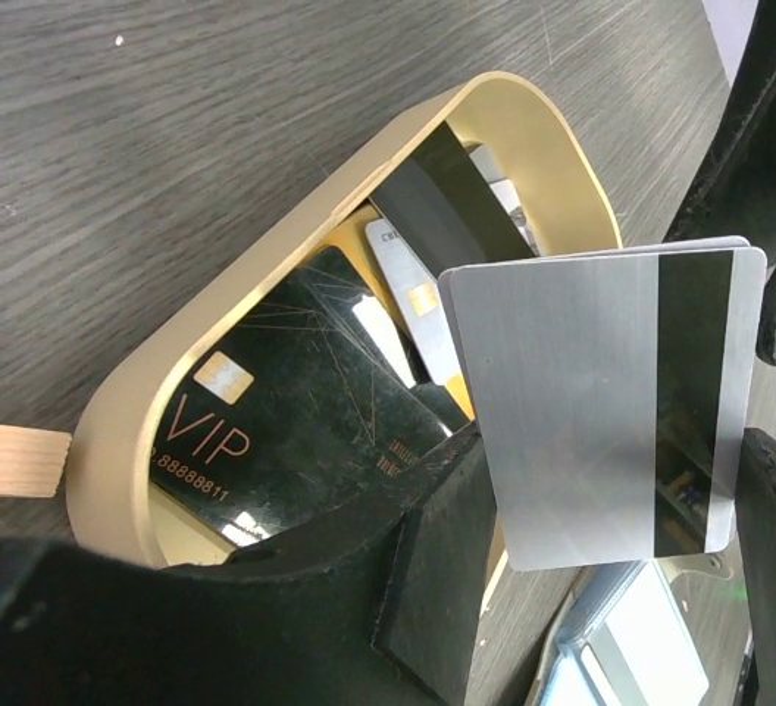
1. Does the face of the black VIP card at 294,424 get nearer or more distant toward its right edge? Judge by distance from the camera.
more distant
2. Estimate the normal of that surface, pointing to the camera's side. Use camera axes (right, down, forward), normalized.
[0.56, 0.01, -0.83]
